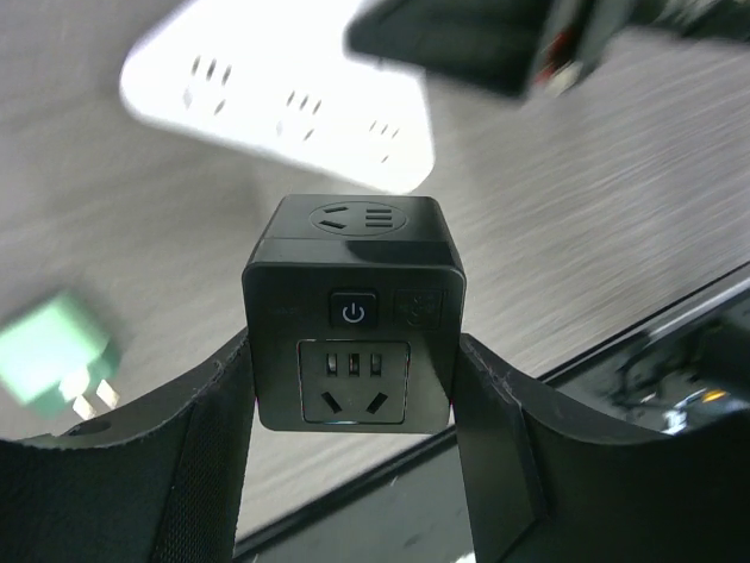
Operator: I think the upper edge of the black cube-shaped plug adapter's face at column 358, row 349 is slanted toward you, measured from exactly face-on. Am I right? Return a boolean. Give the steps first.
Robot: Normal (right, down, forward): x=0.04, y=0.38, z=-0.92
Result: true
